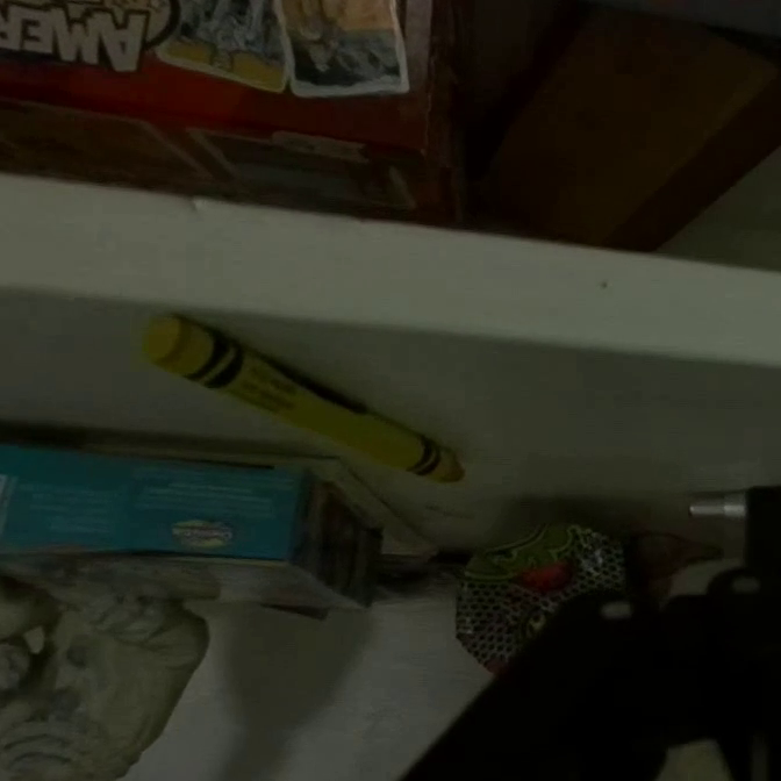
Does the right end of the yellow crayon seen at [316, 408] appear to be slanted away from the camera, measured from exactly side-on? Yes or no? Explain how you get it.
Ends: right [462, 476]; left [147, 329]
Axis, left to right (right, down, forward): x=0.58, y=0.35, z=0.74
Result: Yes.
